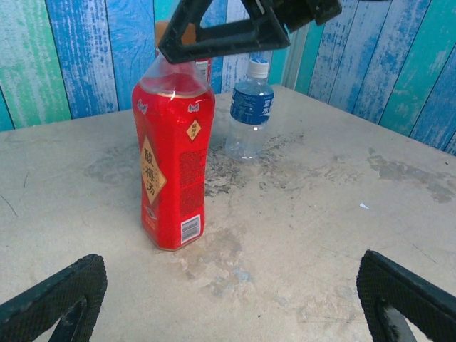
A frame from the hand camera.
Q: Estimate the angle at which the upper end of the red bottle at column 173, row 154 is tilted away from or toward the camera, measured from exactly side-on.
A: 36 deg toward the camera
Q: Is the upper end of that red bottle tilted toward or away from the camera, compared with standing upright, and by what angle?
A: 1 deg toward the camera
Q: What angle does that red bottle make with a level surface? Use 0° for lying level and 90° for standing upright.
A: 88 deg
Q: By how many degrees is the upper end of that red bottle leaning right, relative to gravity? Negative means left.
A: 2
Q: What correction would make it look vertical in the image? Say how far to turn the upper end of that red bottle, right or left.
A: turn it 2 deg left
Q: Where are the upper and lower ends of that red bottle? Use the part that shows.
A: column 177, row 55 and column 169, row 249
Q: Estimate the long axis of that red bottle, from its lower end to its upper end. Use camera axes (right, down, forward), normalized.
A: x=0.14, y=-0.82, z=-0.56
